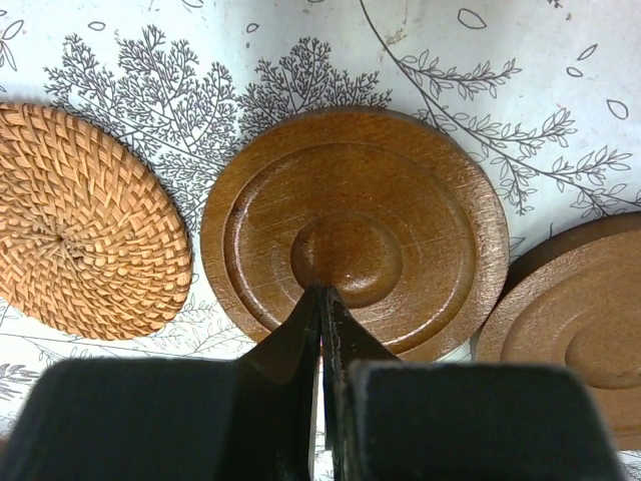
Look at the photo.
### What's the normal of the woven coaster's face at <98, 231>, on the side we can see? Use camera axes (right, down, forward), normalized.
(-0.14, 0.48, -0.87)

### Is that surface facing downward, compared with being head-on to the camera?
Yes

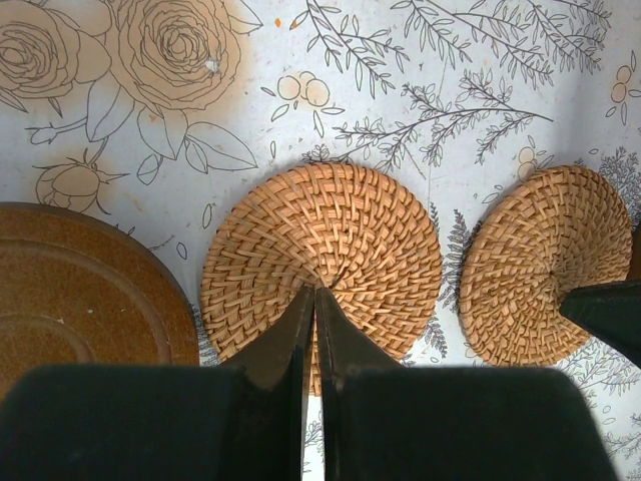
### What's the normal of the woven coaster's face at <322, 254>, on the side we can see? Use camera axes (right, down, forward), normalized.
(0.28, 0.22, -0.93)

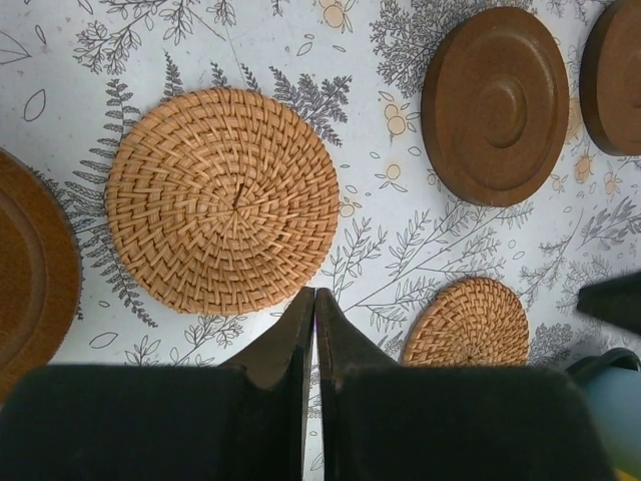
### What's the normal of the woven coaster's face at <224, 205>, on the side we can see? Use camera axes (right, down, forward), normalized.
(0.41, 0.15, -0.90)

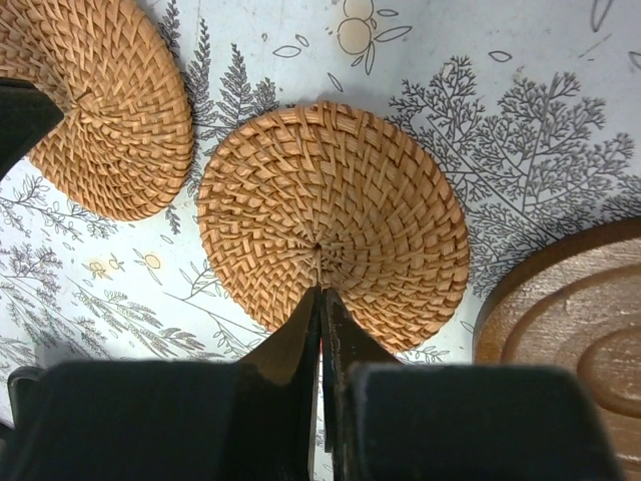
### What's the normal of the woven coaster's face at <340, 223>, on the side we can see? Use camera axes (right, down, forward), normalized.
(-0.34, 0.47, -0.81)

